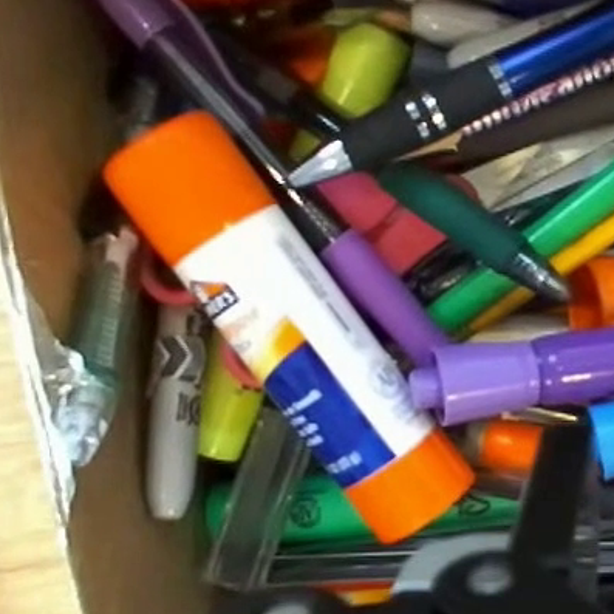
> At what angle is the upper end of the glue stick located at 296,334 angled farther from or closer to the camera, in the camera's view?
0 degrees
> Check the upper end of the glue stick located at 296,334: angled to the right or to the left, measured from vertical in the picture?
left
